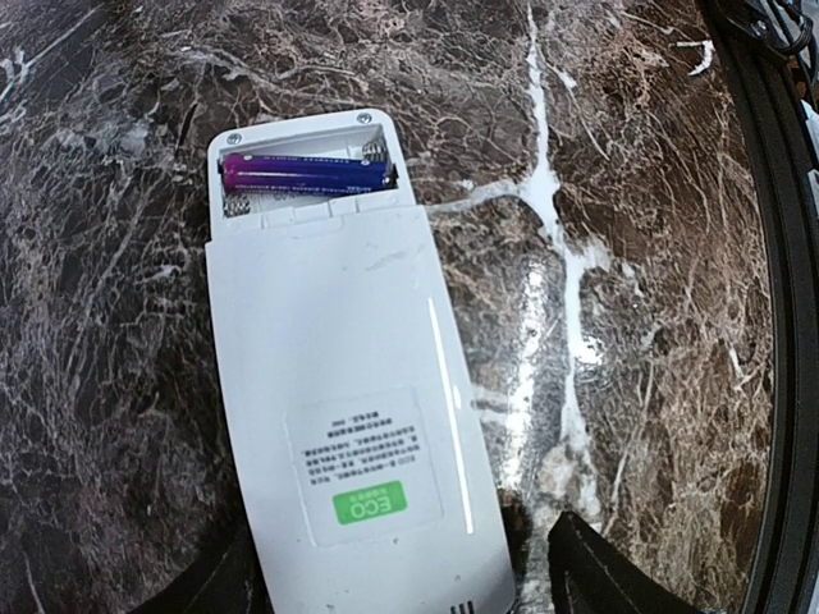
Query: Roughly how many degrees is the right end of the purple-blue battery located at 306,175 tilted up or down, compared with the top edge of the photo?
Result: 3° down
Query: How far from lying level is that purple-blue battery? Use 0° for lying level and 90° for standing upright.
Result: 0°
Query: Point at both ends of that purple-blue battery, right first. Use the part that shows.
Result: 389,181 and 222,172
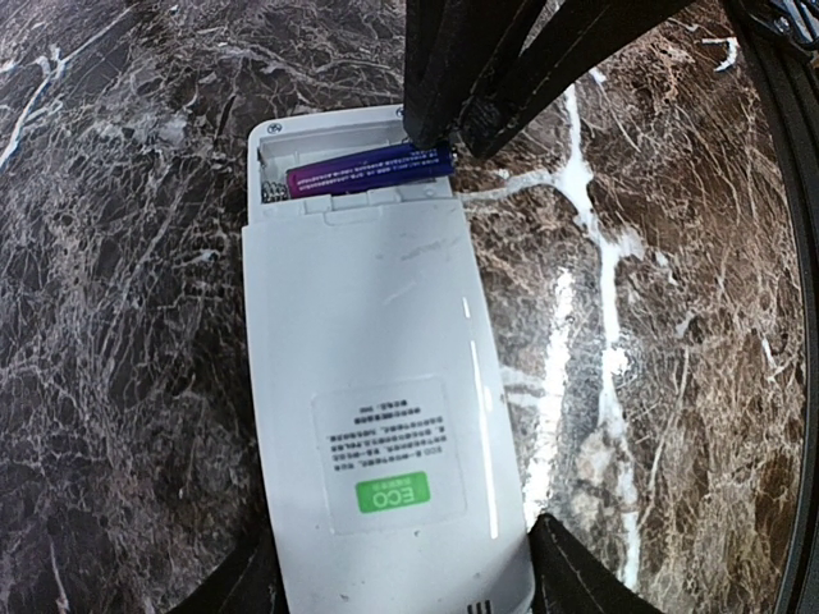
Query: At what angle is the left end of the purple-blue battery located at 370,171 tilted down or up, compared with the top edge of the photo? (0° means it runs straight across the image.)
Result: 10° down
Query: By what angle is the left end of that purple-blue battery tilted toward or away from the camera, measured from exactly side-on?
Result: 8° away
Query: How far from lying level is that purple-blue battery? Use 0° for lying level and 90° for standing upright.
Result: 12°
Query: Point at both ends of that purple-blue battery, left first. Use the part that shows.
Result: 287,187 and 453,158
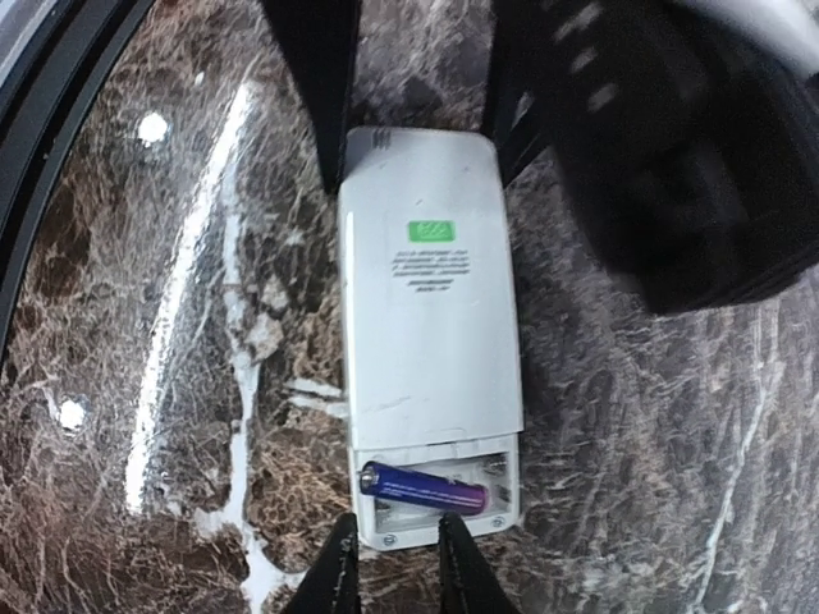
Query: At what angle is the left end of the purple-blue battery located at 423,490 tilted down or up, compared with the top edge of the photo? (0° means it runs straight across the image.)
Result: 13° up
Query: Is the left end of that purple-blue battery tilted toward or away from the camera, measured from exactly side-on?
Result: Toward
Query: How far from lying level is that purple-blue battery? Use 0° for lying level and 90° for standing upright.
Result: 8°
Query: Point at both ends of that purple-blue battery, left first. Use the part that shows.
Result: 360,474 and 487,503
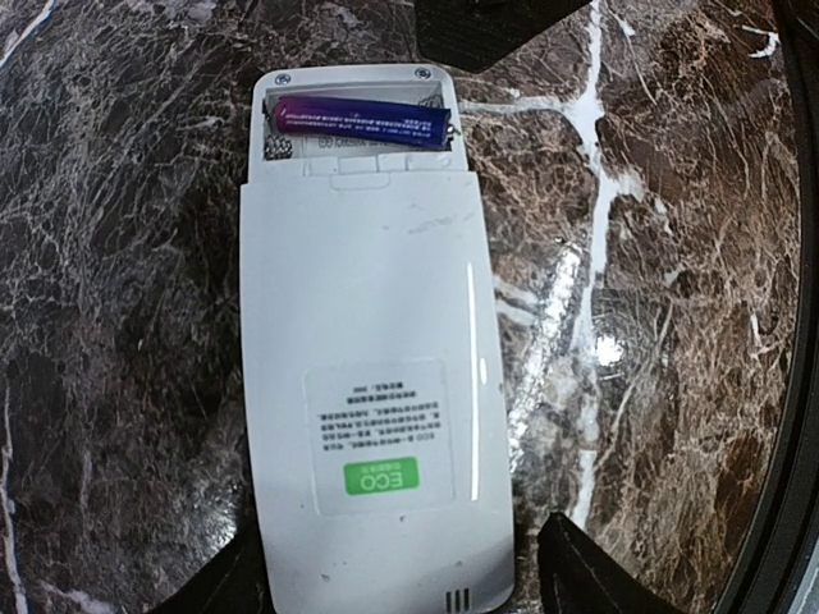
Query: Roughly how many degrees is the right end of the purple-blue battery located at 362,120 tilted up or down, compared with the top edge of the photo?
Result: 6° down
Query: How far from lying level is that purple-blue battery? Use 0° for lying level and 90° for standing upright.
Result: 4°
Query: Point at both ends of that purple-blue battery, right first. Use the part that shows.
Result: 449,132 and 275,113
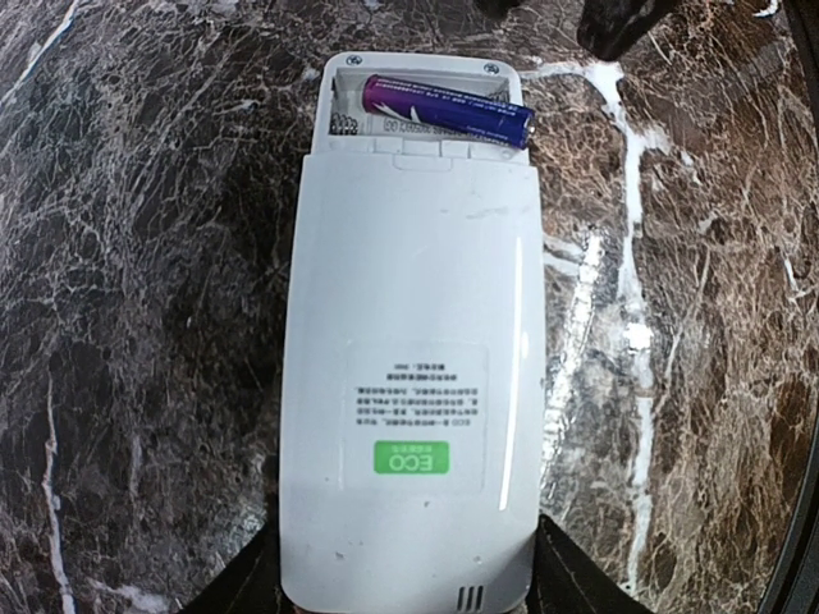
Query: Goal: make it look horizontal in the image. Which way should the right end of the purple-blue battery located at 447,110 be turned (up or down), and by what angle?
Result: Turn it 14° up
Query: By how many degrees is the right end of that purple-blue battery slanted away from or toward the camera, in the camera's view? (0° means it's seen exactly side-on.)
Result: 12° toward
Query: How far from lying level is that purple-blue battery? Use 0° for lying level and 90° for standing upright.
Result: 9°
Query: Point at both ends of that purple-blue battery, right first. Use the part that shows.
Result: 531,133 and 363,91
